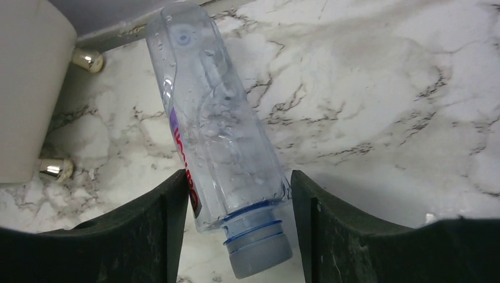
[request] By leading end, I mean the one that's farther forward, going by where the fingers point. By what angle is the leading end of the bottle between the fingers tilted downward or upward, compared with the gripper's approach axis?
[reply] Upward by 18°
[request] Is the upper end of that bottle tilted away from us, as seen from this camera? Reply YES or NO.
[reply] YES
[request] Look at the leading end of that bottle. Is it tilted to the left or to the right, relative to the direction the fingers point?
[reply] To the left
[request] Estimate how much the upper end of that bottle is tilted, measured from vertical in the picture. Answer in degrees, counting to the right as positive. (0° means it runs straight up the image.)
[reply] -20
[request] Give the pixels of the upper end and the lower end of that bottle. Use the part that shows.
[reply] column 169, row 3 and column 264, row 269
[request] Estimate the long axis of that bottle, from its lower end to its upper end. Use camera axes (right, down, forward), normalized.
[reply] (-0.35, -0.87, 0.35)
